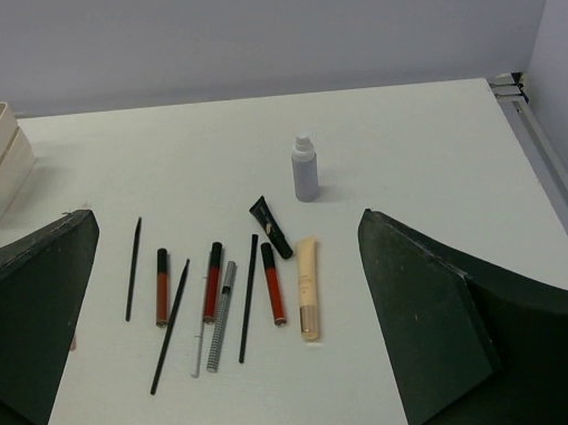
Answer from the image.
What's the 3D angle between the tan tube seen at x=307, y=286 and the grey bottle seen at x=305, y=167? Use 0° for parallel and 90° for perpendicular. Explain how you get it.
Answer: Ends: lower x=309, y=339; upper x=305, y=236
Axis, upper to lower (right, down, forward): [-0.01, 0.74, -0.67]
Other ends: upper x=302, y=134; lower x=307, y=201
Other axis, lower to upper: [-0.09, -0.69, -0.72]
Result: 88°.
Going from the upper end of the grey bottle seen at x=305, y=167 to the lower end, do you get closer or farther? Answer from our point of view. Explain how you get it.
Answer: Ends: lower x=307, y=201; upper x=302, y=134
Axis, upper to lower (right, down, forward): [0.09, 0.69, 0.72]
Result: Farther.
